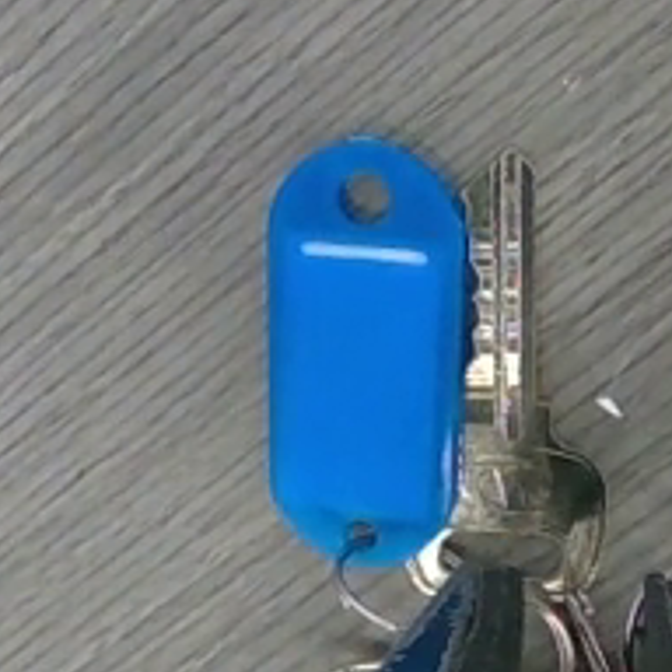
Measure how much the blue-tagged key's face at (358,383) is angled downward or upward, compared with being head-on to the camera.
down by 16 degrees
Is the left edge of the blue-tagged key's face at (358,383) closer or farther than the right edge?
farther
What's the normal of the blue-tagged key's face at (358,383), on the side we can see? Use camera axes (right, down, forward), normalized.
x=-0.26, y=0.24, z=-0.93
